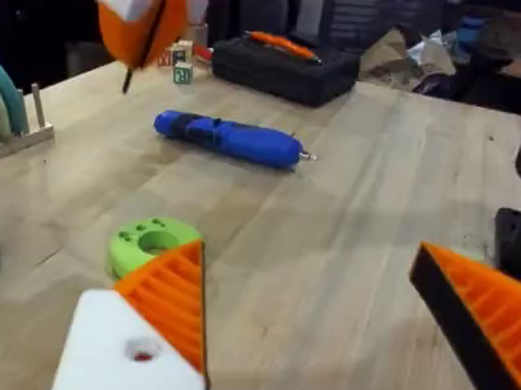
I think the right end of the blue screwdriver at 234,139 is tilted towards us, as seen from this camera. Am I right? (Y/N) Y
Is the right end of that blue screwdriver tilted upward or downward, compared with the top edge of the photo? Down
